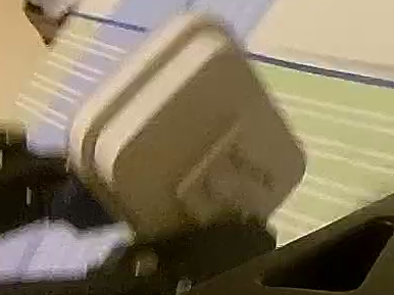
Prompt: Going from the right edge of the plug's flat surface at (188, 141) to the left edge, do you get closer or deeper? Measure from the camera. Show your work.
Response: Normal (right, down, forward): (0.45, 0.19, -0.87)
Result: closer

